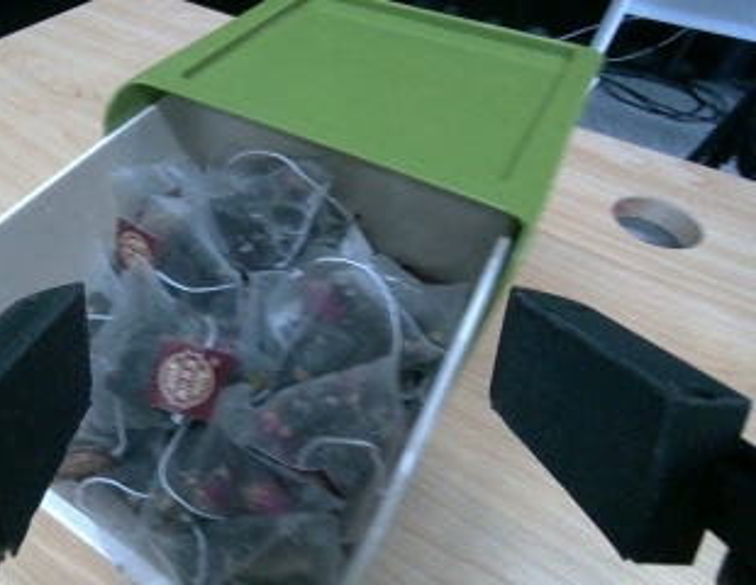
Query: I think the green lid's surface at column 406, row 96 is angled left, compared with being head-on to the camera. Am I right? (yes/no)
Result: No.
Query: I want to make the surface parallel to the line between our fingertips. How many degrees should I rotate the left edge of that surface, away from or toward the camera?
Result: 0°.
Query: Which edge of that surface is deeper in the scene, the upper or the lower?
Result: The upper edge.
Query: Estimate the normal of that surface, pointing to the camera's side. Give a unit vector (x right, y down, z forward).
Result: [0.19, -0.69, -0.70]
